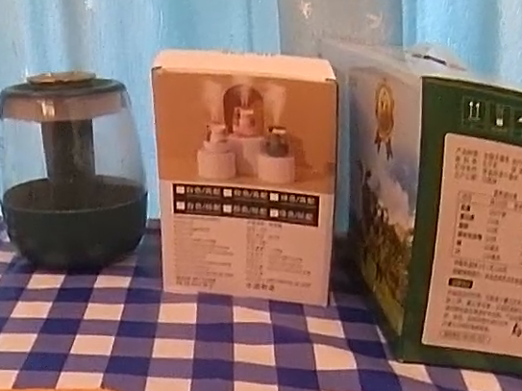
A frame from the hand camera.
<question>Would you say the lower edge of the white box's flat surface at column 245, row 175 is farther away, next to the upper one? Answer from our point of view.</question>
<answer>yes</answer>
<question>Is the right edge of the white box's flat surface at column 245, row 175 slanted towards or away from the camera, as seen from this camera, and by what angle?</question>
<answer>3° towards</answer>
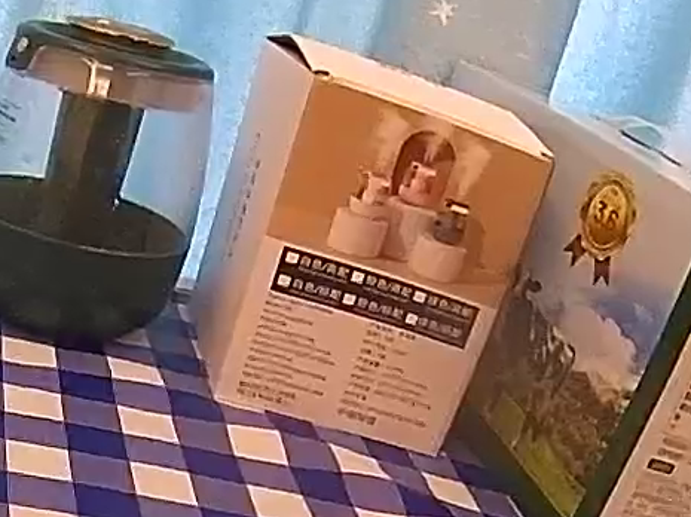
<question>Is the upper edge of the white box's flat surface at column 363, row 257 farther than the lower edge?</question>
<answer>no</answer>
